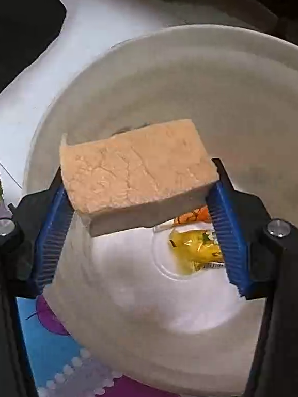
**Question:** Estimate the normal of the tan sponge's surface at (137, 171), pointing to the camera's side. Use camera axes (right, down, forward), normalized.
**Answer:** x=0.13, y=-0.33, z=-0.94

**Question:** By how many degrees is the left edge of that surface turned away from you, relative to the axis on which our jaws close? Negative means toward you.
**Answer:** -5

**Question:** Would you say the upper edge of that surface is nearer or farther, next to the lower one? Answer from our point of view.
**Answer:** farther

